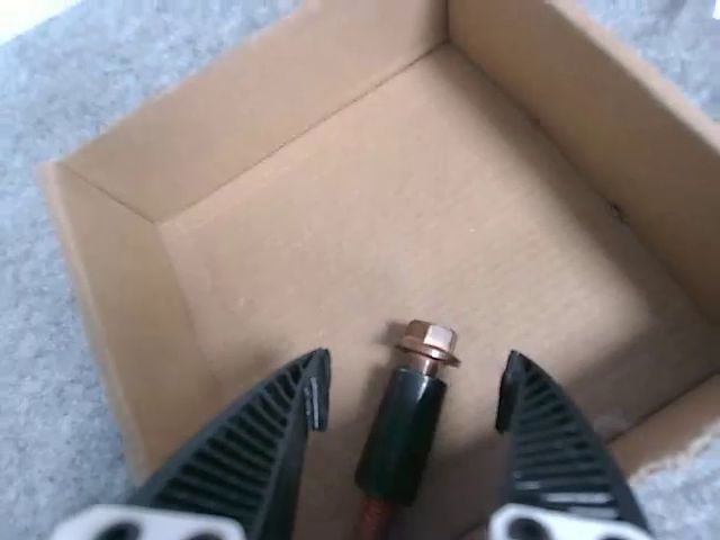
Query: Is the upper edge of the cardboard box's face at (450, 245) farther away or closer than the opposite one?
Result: Farther away
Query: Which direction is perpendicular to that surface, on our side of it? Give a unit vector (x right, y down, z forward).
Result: x=-0.24, y=-0.34, z=-0.91
